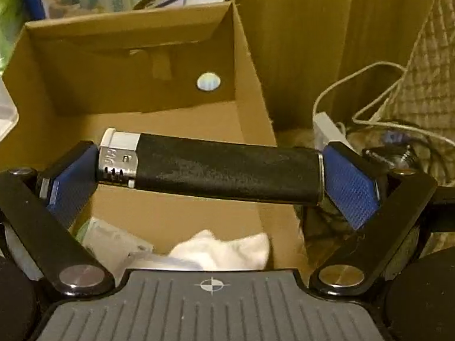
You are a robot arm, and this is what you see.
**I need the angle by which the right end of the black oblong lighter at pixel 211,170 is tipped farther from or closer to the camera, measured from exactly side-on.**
Farther from the camera by 1°.

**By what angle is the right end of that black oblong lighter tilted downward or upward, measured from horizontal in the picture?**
Downward by 7°.

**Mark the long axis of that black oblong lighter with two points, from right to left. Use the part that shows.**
324,180 and 98,153

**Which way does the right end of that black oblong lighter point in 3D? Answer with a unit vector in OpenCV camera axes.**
(0.99, 0.11, 0.05)

